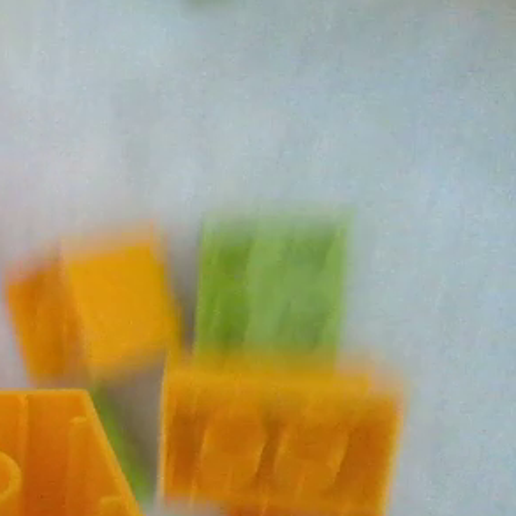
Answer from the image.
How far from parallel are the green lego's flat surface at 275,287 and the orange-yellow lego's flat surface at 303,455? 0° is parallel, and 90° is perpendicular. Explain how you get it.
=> Normal (right, down, forward): x=0.12, y=-0.02, z=-0.99
Other normal: x=0.01, y=0.28, z=-0.96
Result: 18 degrees
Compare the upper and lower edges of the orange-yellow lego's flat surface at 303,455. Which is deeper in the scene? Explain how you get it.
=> Normal (right, down, forward): x=0.01, y=0.28, z=-0.96
Result: The lower edge
